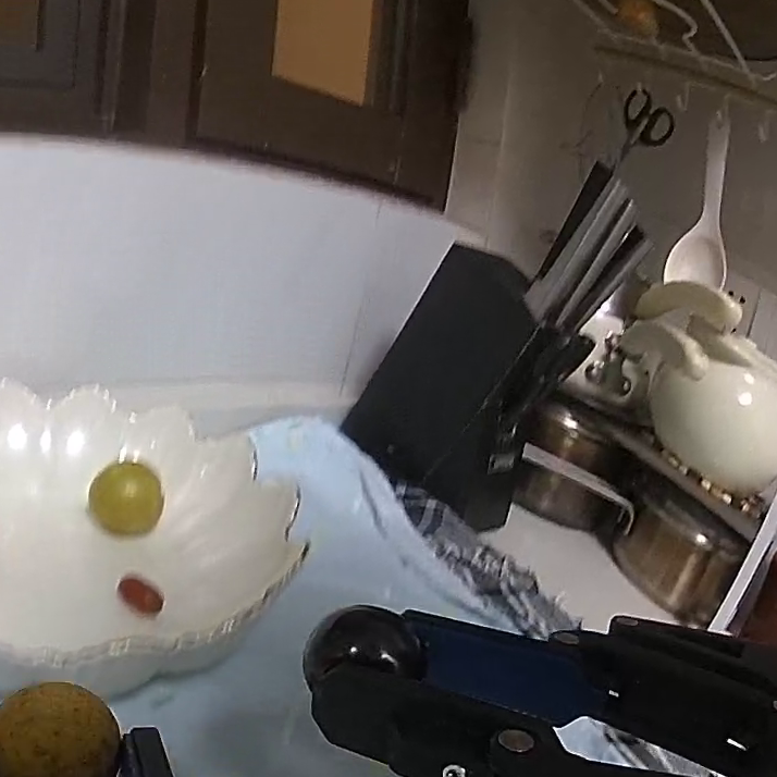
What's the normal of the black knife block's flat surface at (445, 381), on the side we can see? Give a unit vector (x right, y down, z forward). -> [-0.65, 0.03, -0.76]
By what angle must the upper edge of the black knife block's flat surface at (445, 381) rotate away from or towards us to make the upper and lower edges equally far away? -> Turn it away from us by 1 deg.
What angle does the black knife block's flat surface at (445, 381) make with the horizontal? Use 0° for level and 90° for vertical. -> 89 deg.
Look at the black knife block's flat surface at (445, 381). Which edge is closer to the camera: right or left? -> Right.
